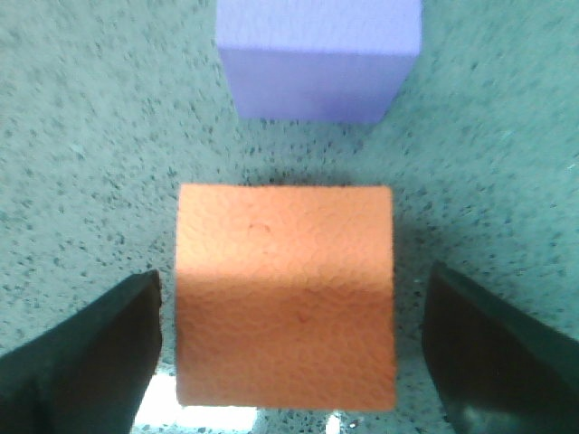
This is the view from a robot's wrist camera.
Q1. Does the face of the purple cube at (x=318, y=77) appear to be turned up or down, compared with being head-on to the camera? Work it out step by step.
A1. Normal (right, down, forward): (-0.05, 0.99, -0.14)
Result: down

